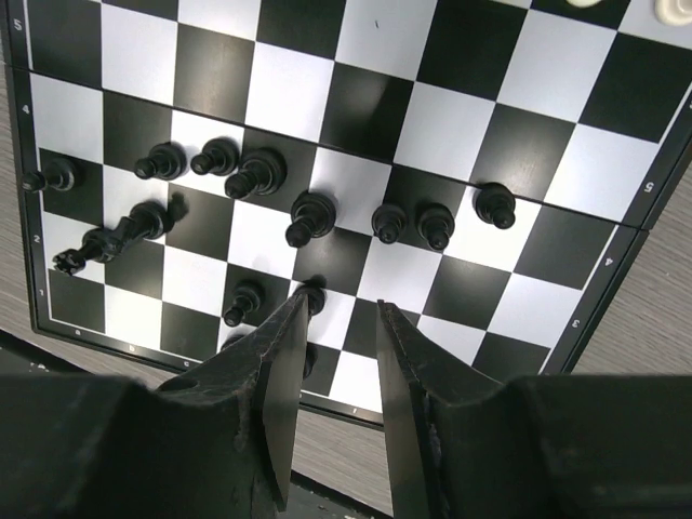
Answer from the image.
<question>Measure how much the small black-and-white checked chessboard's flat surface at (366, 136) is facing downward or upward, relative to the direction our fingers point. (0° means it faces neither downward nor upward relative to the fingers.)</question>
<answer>27 deg upward.</answer>
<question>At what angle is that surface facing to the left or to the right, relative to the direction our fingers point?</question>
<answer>8 deg to the left.</answer>
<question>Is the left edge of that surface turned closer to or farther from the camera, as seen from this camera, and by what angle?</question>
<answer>5 deg farther from the camera.</answer>
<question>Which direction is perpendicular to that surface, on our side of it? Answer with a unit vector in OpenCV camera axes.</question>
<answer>[-0.13, 0.39, -0.91]</answer>
